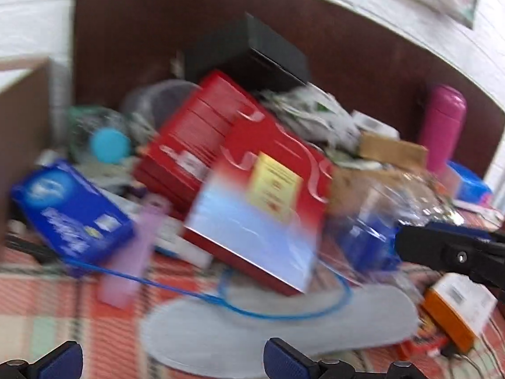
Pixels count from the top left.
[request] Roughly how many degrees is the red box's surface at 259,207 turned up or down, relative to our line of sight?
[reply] 26° up
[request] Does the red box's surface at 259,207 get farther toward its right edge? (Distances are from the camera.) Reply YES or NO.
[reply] YES
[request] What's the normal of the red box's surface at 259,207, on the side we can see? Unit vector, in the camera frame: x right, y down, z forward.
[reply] x=0.47, y=-0.42, z=-0.77
